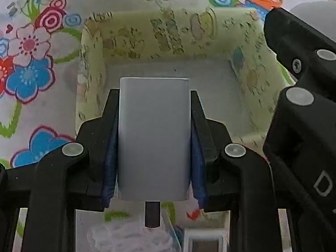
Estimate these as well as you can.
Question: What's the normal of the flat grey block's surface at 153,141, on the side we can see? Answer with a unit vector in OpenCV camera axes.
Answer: x=0.06, y=-0.01, z=-1.00

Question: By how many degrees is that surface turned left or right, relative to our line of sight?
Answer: Right by 1°.

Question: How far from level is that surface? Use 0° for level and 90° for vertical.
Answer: 18°.

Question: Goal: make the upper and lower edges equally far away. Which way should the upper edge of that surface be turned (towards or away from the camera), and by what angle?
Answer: Turn it away from the camera by 3°.

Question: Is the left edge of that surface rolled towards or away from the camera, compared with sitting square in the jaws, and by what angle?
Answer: Away by 1°.

